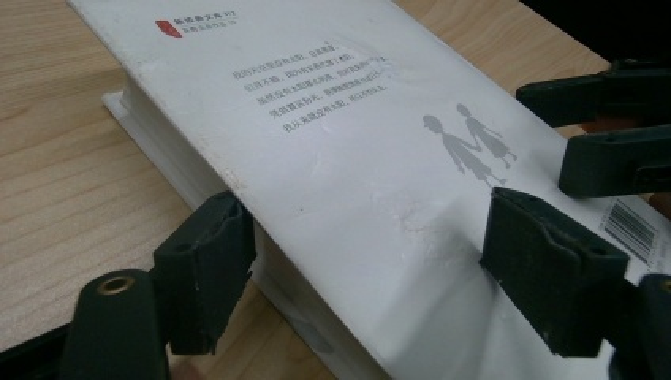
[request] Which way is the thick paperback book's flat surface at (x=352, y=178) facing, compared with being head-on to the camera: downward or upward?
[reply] Up.
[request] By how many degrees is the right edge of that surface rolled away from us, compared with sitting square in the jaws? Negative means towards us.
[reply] 18
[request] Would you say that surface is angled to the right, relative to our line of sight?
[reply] Yep.
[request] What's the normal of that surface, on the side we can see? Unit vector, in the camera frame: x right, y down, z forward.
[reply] [0.31, -0.51, -0.80]
